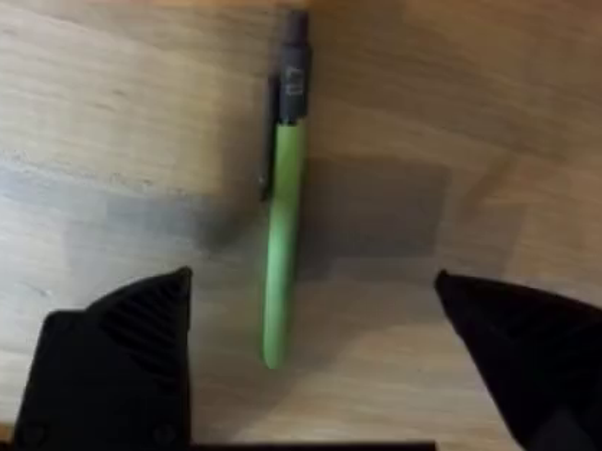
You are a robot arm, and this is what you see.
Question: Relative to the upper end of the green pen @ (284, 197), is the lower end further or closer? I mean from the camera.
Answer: further

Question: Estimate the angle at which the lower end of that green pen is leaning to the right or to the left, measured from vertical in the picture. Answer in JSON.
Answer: {"direction": "left", "degrees": 3}

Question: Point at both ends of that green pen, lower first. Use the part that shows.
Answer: (274, 368) and (296, 10)

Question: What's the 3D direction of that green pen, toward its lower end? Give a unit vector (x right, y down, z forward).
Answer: x=-0.06, y=0.88, z=0.47

